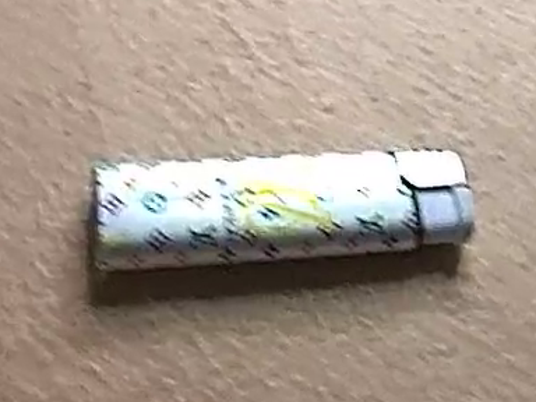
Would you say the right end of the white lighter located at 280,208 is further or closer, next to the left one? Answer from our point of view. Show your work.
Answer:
Ends: right 472,197; left 90,221
Axis, left to right (right, down, forward): x=0.98, y=-0.06, z=0.20
Result: further
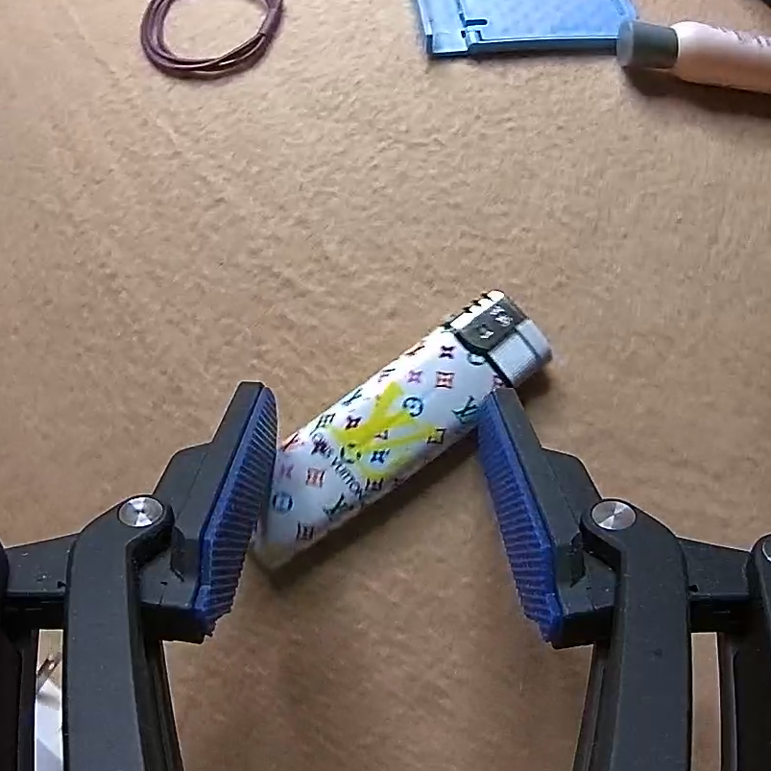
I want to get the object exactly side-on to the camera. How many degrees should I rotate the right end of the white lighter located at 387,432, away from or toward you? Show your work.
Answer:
Ends: right 524,312; left 244,543
Axis, left to right (right, down, forward): x=0.76, y=-0.64, z=0.10
Result: turn it toward me by 3 degrees
